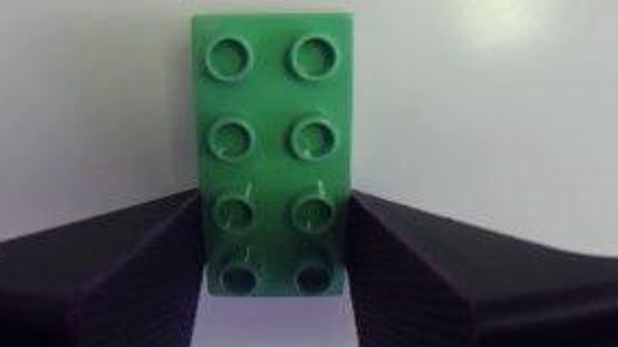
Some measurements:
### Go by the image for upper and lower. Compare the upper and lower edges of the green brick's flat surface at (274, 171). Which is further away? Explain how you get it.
Normal (right, down, forward): [0.03, 0.28, -0.96]
Result: the lower edge

